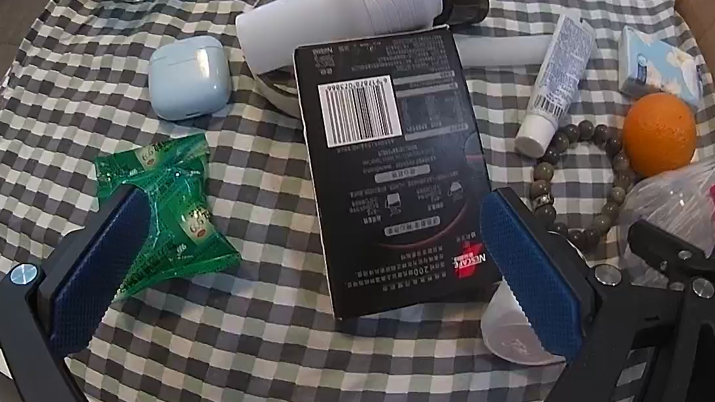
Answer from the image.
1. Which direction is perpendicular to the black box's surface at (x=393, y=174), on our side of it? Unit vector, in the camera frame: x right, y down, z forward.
(0.13, 0.00, -0.99)
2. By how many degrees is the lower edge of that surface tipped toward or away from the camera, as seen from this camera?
4 degrees toward
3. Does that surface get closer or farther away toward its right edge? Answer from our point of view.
farther away
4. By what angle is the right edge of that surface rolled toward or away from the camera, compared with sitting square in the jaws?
1 degree away
